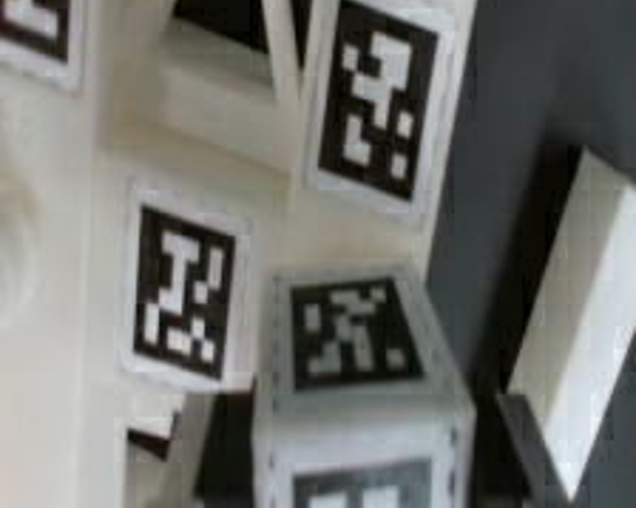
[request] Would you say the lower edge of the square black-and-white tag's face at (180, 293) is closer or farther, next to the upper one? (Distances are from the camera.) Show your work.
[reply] Normal (right, down, forward): x=-0.02, y=0.36, z=-0.93
Result: farther
